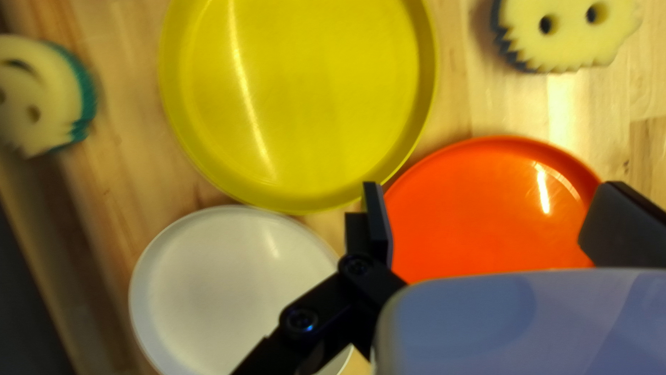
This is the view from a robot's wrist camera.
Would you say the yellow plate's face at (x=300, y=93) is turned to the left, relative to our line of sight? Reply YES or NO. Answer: YES
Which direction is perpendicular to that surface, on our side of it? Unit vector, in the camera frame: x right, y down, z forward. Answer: [-0.07, 0.25, -0.97]
